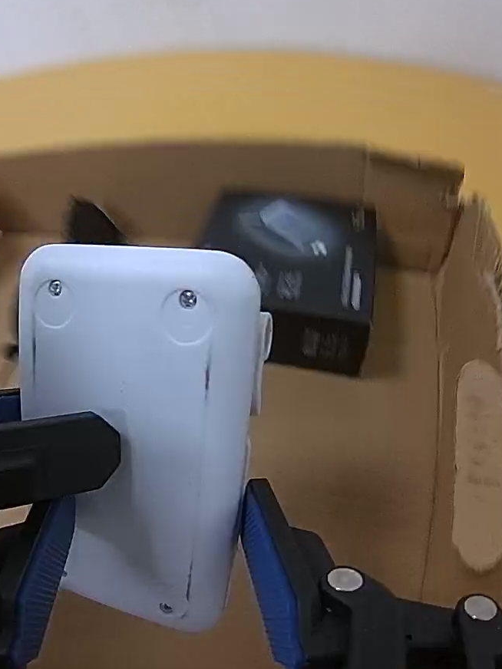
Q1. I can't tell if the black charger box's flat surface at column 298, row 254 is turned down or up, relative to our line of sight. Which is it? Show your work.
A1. Normal (right, down, forward): (-0.03, -0.64, -0.77)
Result: Up.

